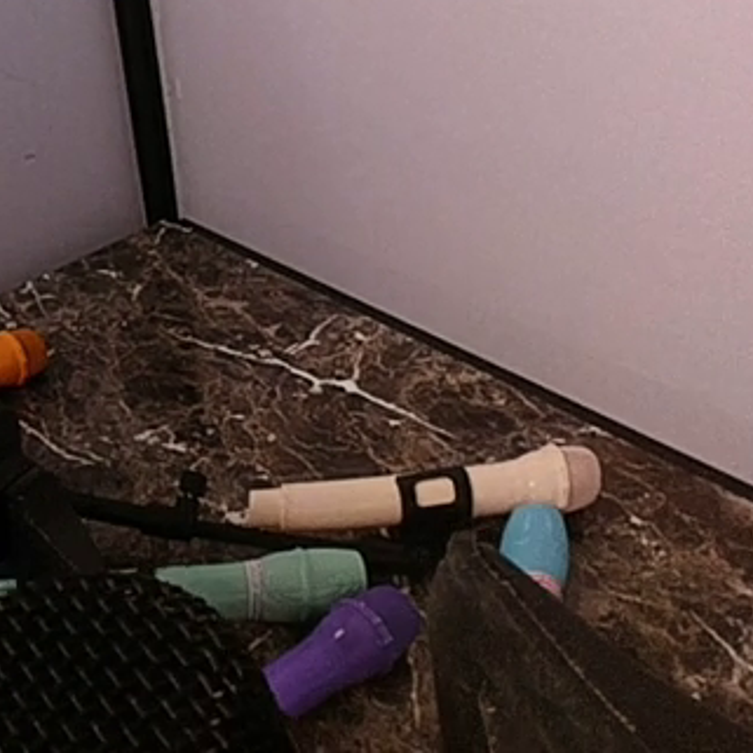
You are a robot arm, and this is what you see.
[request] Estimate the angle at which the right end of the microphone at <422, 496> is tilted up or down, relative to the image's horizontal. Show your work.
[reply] Ends: right <599, 467>; left <244, 514>
Result: 8° up
